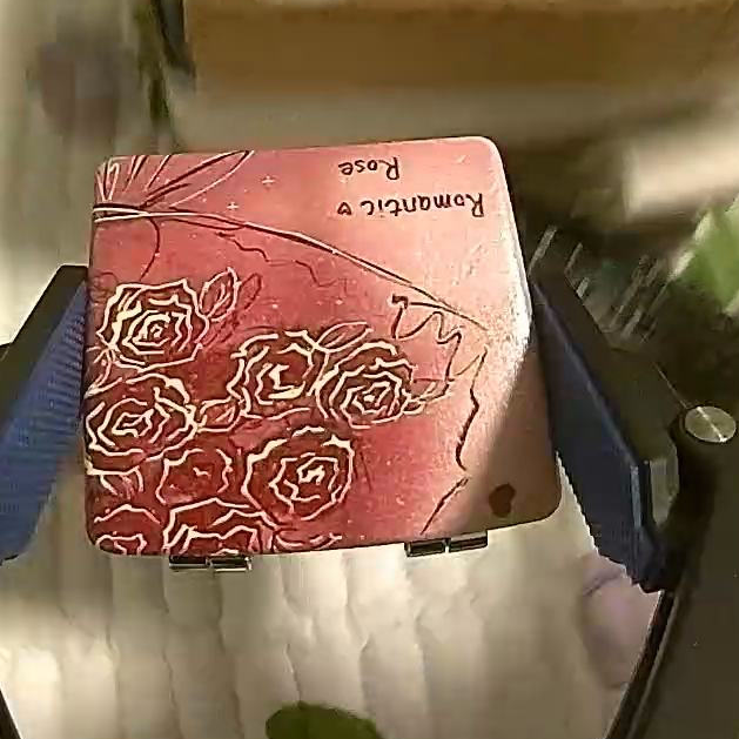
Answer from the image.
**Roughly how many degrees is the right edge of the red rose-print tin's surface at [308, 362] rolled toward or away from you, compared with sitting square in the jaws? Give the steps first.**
Normal (right, down, forward): (0.07, -0.18, -0.98)
Line between the fingertips: (1.00, -0.01, 0.09)
Result: Toward me by 1 deg.

